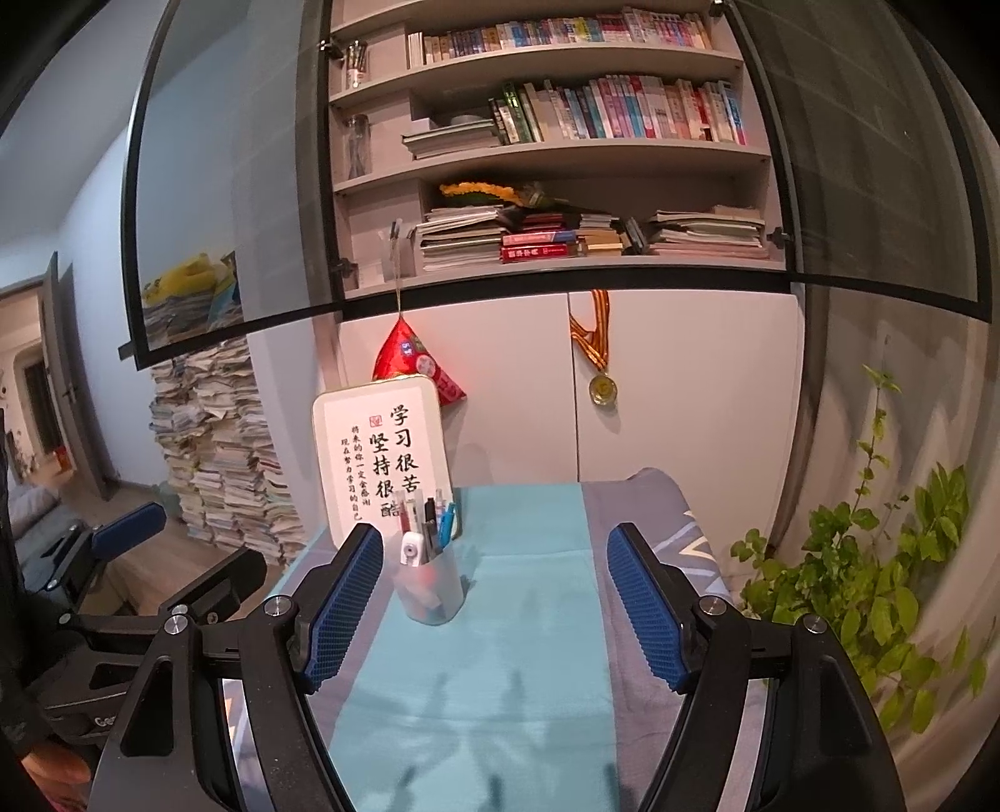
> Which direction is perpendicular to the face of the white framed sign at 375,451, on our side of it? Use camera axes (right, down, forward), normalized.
(0.10, -0.14, -0.99)
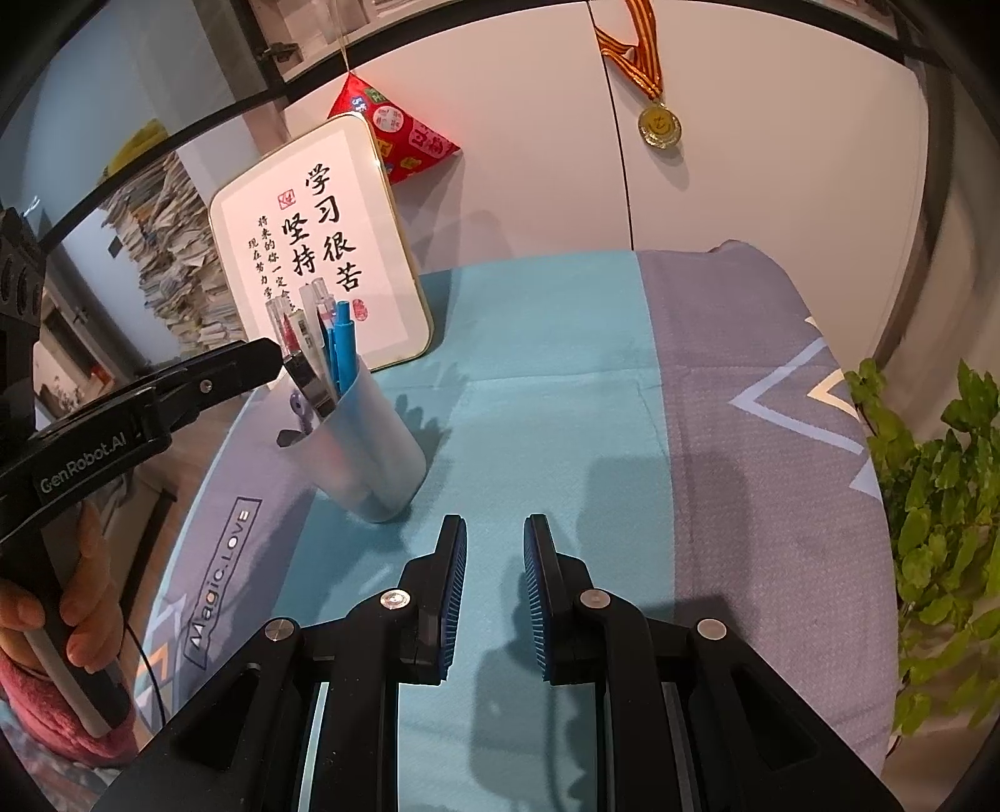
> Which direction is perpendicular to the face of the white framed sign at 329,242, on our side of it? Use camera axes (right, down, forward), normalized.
(-0.04, 0.40, -0.92)
